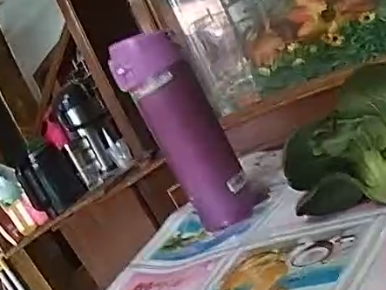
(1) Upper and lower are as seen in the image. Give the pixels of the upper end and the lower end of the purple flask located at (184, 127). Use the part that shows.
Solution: (133, 31) and (238, 224)
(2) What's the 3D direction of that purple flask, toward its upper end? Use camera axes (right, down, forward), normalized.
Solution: x=-0.50, y=-0.85, z=-0.13
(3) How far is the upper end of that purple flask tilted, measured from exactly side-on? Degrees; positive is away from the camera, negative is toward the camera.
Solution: -6
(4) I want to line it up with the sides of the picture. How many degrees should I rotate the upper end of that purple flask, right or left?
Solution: Turn it right by 29°.
